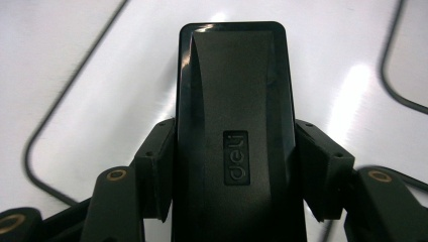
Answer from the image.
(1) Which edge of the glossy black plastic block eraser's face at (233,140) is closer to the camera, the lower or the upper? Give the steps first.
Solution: Normal (right, down, forward): (0.01, -0.28, -0.96)
Result: Lower
